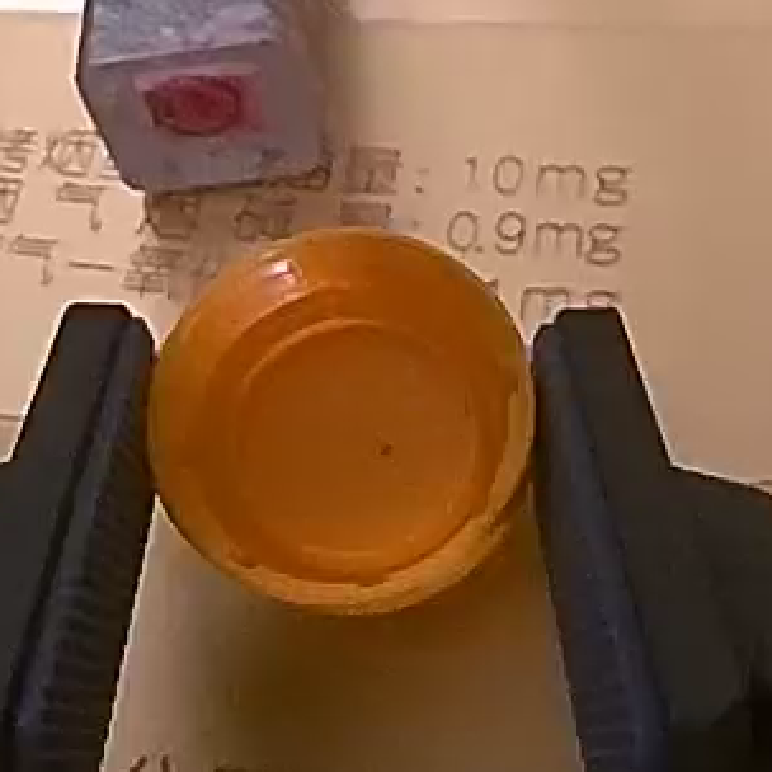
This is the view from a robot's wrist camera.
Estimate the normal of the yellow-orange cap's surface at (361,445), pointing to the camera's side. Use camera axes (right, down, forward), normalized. [-0.11, -0.04, -0.99]
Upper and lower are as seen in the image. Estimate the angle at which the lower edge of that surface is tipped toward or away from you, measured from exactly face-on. 0°
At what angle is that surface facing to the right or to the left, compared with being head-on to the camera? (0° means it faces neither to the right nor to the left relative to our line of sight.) left by 7°
